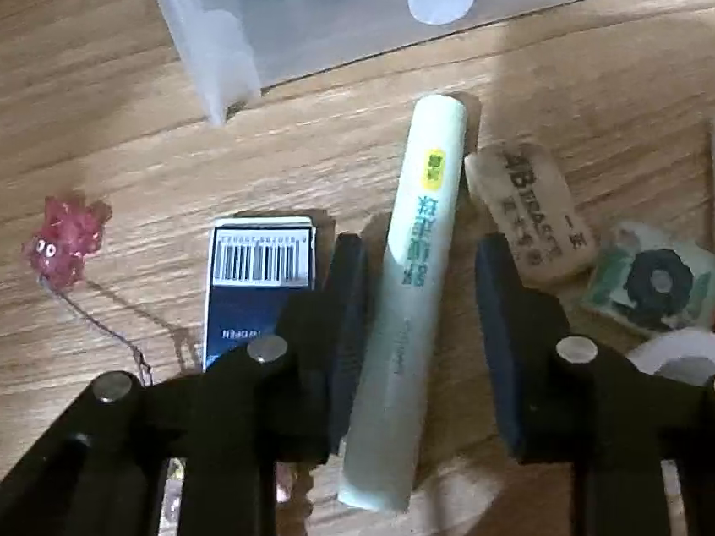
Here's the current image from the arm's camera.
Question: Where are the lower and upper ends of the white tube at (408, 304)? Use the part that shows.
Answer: (372, 510) and (442, 95)

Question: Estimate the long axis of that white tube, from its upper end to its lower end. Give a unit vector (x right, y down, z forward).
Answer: [-0.20, 0.94, -0.28]

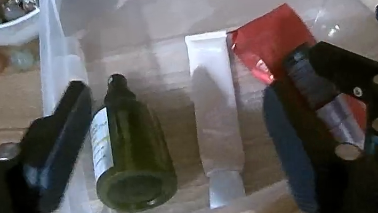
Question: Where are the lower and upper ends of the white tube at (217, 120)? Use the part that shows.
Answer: (227, 206) and (206, 33)

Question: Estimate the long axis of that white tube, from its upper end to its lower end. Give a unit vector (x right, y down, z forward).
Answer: [0.05, 0.83, -0.56]

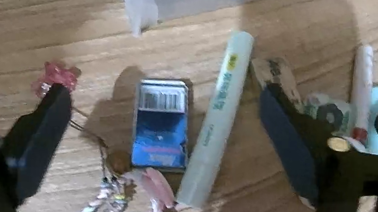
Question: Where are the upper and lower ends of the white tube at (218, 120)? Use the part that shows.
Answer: (243, 31) and (188, 205)

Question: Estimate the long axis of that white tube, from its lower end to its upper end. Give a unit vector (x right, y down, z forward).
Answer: [0.31, -0.88, 0.34]

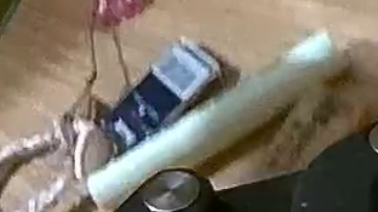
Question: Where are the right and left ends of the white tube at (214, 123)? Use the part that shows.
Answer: (340, 47) and (90, 196)

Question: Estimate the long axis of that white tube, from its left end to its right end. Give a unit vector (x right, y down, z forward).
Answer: [0.85, -0.51, -0.17]

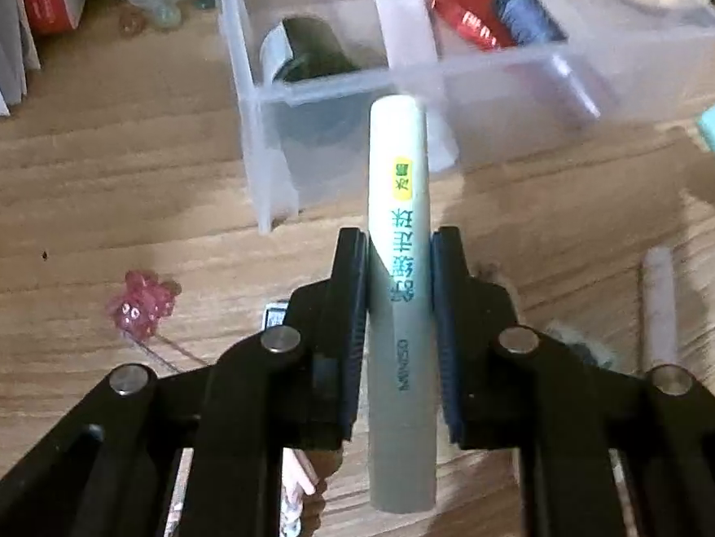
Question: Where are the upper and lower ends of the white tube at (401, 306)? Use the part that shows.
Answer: (397, 95) and (405, 513)

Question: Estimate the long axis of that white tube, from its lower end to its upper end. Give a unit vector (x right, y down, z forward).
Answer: [0.02, -0.96, 0.29]

